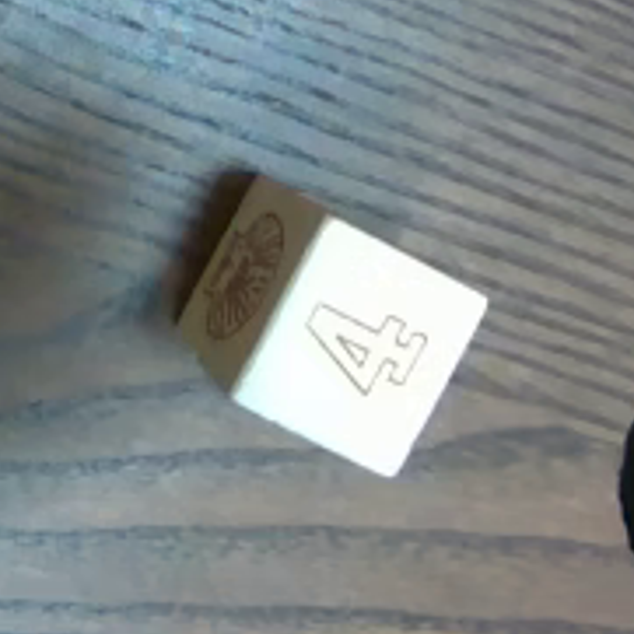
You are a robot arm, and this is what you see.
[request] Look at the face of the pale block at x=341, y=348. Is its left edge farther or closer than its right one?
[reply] closer
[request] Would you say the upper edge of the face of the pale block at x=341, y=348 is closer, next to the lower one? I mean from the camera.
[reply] yes
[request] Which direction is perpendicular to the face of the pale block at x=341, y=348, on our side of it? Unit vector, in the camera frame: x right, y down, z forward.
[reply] [0.37, 0.28, -0.89]
